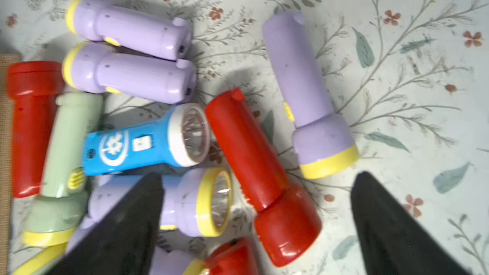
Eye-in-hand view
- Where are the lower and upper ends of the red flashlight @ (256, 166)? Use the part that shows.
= (302, 253) and (219, 95)
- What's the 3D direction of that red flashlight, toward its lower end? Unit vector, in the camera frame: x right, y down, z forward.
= x=0.52, y=0.85, z=-0.08
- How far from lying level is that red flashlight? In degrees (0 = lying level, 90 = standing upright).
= 2 degrees
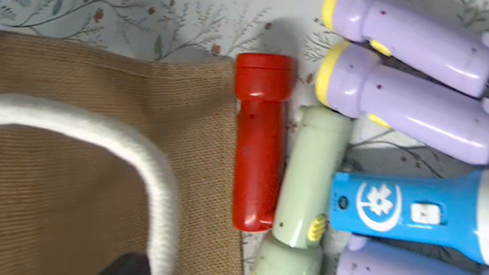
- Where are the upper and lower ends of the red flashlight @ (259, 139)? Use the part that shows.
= (265, 53) and (253, 232)
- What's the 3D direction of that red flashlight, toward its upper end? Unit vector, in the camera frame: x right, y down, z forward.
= x=0.04, y=-0.99, z=-0.09
